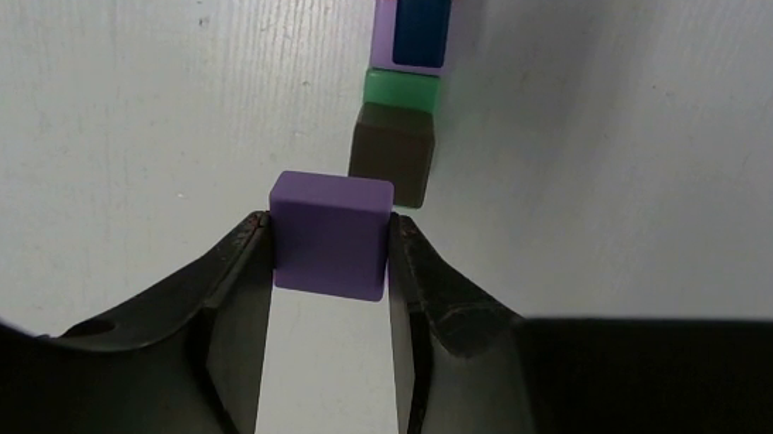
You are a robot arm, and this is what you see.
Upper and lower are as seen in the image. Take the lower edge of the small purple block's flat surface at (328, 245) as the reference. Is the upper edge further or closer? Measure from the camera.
Closer.

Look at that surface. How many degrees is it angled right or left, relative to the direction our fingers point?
9 degrees left.

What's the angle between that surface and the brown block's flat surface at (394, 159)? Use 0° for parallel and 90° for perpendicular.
9 degrees.

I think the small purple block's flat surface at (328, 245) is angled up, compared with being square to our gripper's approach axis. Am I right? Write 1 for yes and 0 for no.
1

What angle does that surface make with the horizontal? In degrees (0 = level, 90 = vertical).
8 degrees.

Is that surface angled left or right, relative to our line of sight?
Left.

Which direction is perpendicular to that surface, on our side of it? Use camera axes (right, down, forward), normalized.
(-0.10, 0.58, -0.81)

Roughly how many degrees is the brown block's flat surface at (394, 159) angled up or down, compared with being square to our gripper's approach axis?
29 degrees up.

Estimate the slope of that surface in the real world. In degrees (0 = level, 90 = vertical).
1 degree.

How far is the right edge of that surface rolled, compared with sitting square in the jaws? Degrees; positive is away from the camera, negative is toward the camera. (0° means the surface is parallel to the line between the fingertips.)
-6

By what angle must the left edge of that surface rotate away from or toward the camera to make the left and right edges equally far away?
Turn it 3 degrees toward the camera.

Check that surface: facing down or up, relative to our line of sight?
Down.

